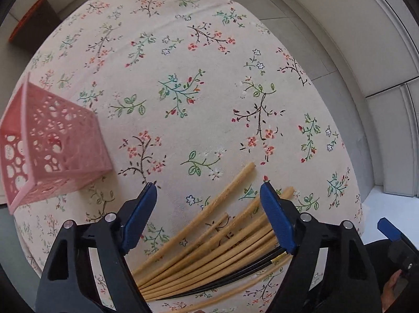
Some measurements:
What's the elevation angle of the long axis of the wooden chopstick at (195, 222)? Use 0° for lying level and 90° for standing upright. 0°
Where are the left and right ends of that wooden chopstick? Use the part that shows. (132, 274) and (253, 162)
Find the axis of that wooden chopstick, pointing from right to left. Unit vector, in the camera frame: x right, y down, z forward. (-0.69, 0.72, -0.03)
